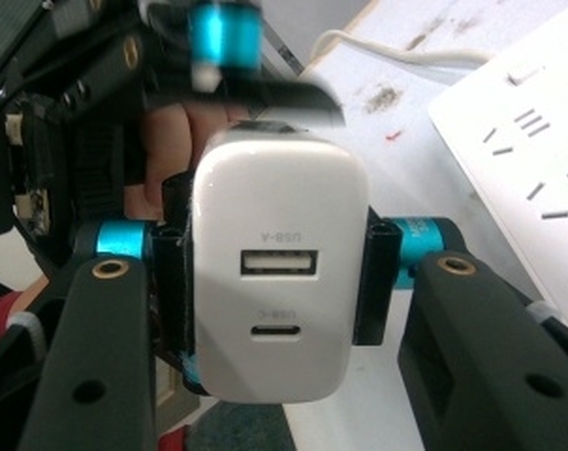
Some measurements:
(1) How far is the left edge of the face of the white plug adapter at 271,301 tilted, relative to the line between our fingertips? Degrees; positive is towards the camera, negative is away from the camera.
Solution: 0
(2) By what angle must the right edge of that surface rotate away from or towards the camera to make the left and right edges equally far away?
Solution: Turn it towards the camera by 7°.
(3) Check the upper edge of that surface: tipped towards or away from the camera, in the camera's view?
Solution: Towards the camera.
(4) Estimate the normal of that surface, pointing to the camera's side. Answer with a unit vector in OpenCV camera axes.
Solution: (0.14, 0.29, -0.95)
